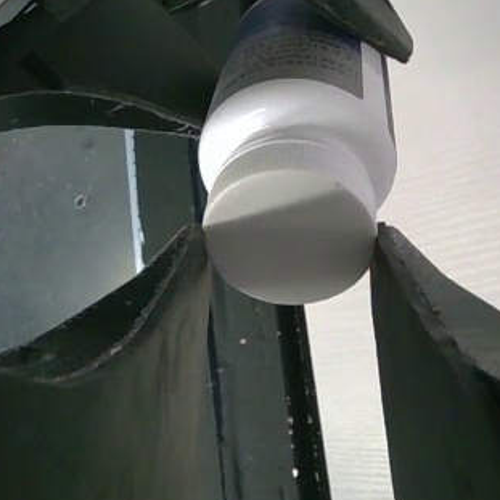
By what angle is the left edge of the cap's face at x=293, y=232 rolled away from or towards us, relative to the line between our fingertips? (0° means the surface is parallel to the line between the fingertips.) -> away by 2 deg
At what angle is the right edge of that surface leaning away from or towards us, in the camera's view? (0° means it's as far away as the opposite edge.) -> towards by 3 deg
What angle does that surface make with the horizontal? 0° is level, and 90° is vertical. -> 47 deg
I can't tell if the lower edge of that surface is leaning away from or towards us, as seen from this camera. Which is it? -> away
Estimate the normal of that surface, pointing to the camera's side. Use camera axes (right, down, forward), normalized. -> [-0.10, 0.63, -0.77]
